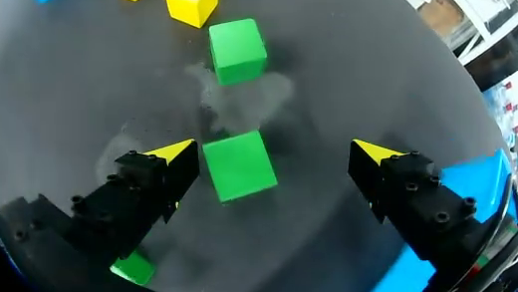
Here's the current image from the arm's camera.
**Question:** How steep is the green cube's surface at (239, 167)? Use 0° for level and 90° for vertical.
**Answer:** 2°.

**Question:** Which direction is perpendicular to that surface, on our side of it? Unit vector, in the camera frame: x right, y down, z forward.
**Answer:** [0.12, -0.05, -0.99]

